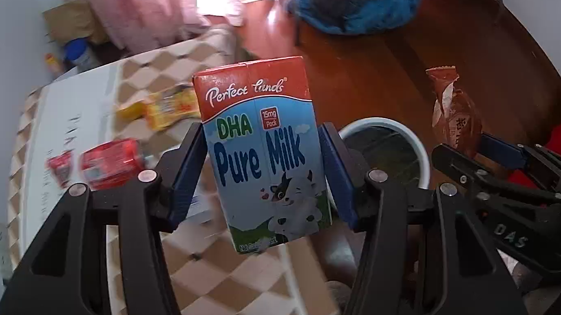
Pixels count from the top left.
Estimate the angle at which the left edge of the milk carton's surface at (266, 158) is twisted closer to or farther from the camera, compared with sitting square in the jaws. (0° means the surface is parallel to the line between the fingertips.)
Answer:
closer to the camera by 7°
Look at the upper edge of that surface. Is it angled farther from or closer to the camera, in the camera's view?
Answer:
closer to the camera
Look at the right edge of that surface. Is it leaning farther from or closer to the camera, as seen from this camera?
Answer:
farther from the camera
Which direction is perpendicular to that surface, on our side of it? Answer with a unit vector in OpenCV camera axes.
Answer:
(0.21, 0.15, -0.97)
